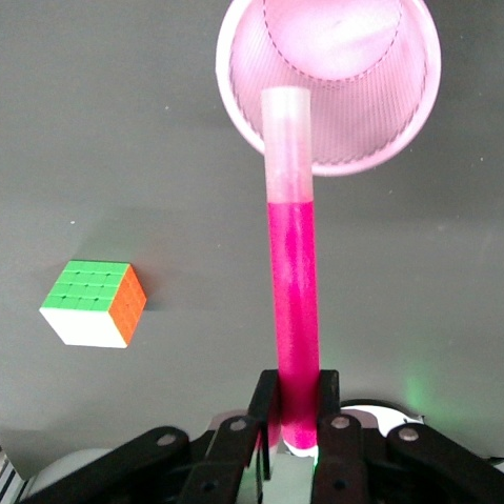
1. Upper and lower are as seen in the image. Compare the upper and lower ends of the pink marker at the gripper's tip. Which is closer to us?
Upper.
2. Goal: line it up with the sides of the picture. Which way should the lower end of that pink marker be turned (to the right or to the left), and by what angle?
Turn it 3 degrees left.
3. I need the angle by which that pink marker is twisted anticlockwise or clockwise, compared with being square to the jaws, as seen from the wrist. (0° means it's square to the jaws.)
1 degree anticlockwise.
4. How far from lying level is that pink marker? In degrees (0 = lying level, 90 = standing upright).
33 degrees.
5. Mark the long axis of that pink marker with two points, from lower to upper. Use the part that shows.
(303, 454) and (284, 87)
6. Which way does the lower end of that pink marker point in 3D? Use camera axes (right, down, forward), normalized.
[0.07, 0.97, 0.21]
